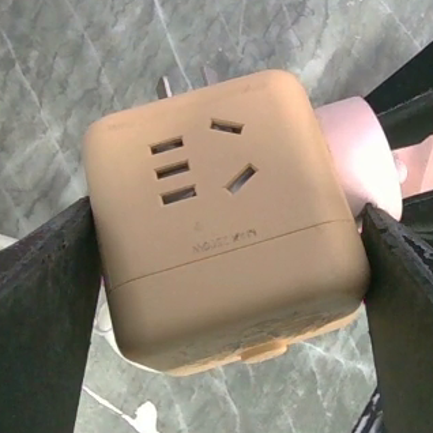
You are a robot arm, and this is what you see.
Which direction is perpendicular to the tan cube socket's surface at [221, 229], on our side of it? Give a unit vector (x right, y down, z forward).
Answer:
[-0.13, -0.27, -0.95]
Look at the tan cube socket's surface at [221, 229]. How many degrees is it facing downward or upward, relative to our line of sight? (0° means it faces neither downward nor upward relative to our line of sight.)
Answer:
15 degrees up.
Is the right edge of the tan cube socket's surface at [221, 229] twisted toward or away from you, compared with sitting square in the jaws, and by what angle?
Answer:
4 degrees toward.
